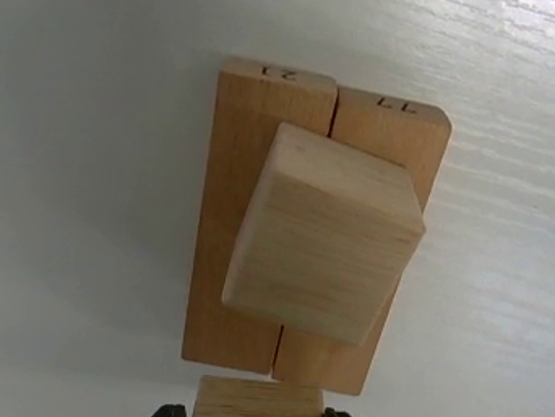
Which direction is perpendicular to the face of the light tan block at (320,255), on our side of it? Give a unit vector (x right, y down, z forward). [-0.04, 0.40, -0.91]
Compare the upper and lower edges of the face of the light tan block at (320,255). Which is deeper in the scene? Lower
